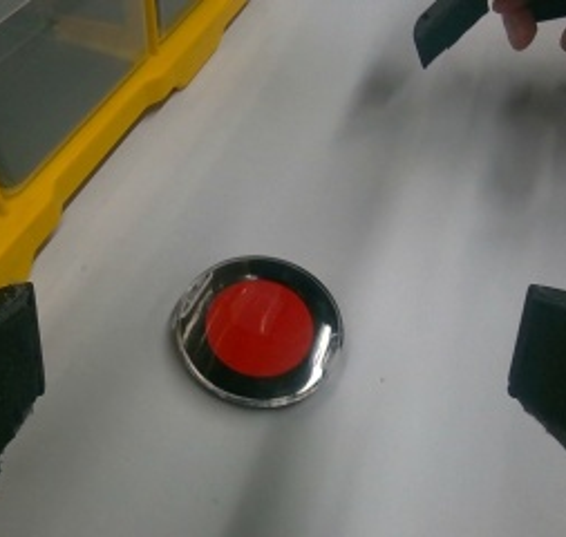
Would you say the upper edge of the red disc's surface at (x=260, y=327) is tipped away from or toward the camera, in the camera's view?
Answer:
Away
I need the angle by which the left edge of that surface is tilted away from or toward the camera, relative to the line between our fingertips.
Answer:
3° toward
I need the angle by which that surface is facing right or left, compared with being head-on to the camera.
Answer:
7° right
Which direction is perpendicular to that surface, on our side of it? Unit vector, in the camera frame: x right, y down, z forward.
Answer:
(0.15, -0.56, -0.82)
